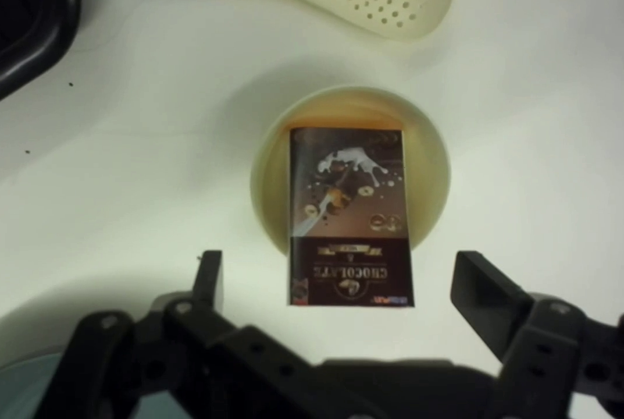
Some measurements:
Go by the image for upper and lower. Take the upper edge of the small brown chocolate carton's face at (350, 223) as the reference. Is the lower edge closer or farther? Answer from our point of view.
Closer.
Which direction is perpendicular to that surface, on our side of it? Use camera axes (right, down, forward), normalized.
(0.04, -0.23, -0.97)
